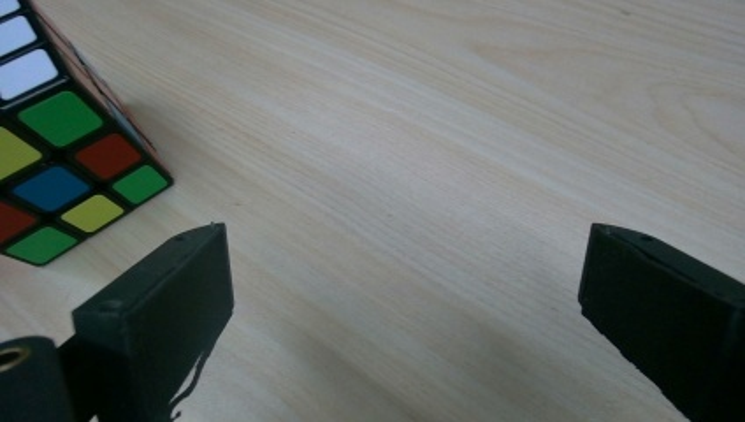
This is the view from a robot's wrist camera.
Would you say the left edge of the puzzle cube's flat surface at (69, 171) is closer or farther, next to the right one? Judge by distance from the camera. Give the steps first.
Normal (right, down, forward): x=0.63, y=0.69, z=-0.37
Result: closer
